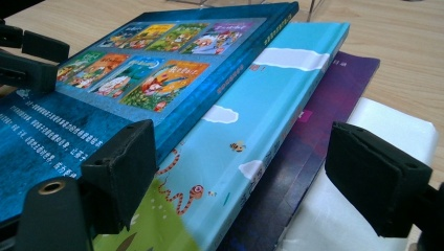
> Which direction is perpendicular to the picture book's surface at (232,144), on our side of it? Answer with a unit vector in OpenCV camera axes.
x=-0.25, y=-0.69, z=-0.68
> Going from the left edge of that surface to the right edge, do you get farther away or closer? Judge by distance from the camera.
closer
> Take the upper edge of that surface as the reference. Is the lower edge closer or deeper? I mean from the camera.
closer
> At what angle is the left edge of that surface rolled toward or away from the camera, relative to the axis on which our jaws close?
away from the camera by 15°
